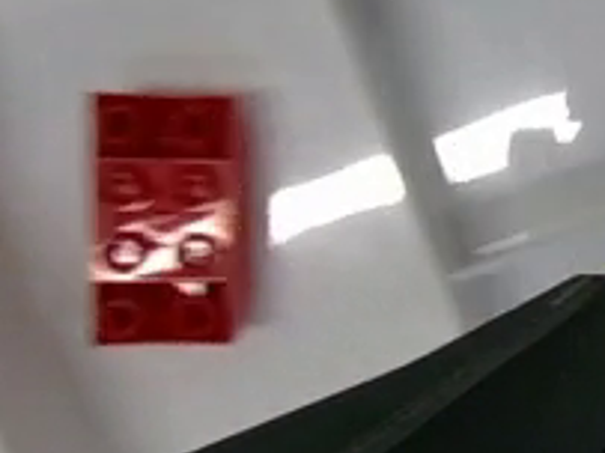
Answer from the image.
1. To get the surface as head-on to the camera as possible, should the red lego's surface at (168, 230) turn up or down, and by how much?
Turn it 5 deg up.
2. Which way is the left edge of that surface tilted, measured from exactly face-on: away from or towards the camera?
Away.
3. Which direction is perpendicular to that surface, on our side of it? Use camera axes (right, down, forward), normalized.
[-0.17, 0.08, -0.98]
